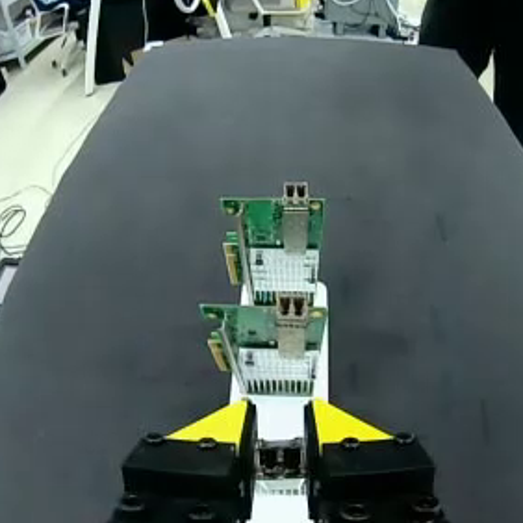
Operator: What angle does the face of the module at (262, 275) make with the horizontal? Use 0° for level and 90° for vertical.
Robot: 87 degrees
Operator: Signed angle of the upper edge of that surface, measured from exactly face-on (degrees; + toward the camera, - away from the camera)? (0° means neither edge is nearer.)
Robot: 53
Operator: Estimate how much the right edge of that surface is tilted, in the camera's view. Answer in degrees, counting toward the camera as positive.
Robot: 10
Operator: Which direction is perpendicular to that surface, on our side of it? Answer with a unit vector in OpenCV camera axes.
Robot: [-0.11, 0.77, -0.62]
